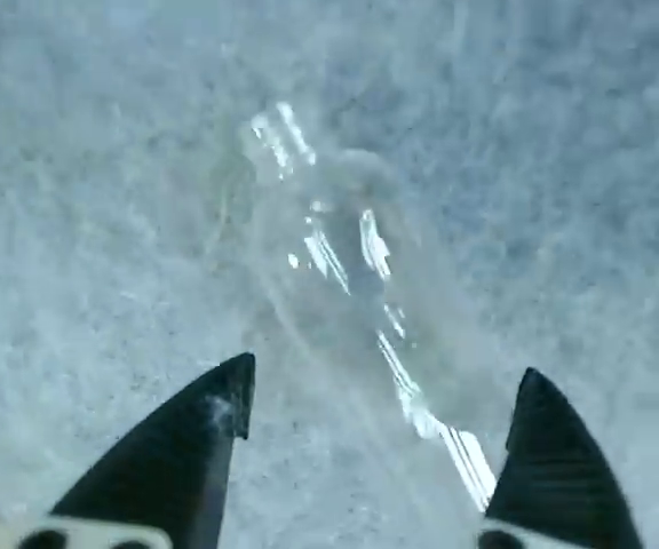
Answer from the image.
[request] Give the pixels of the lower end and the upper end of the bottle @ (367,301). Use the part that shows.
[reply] (490,505) and (256,115)
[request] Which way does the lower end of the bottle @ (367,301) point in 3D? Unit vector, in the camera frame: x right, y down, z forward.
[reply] [0.50, 0.82, 0.29]
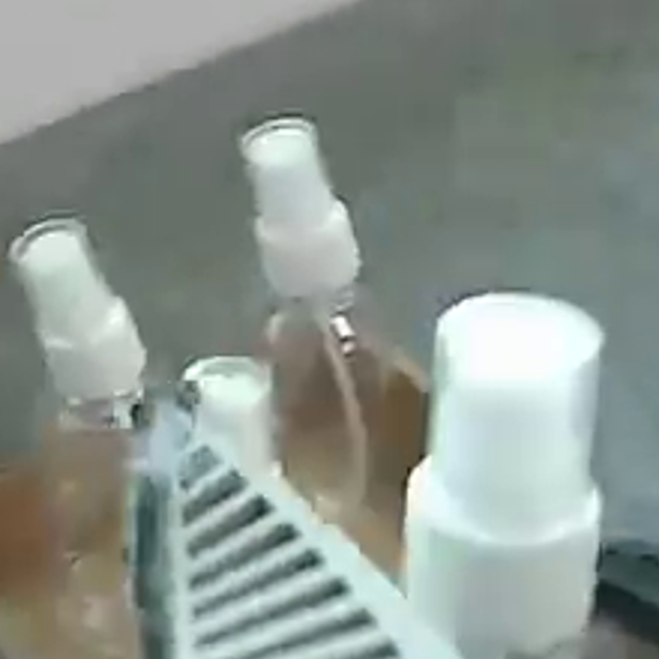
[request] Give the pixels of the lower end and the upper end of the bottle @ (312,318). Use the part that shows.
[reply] (337,526) and (289,117)
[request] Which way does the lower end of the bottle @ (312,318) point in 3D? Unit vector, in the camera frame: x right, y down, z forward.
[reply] [0.05, 0.59, 0.81]
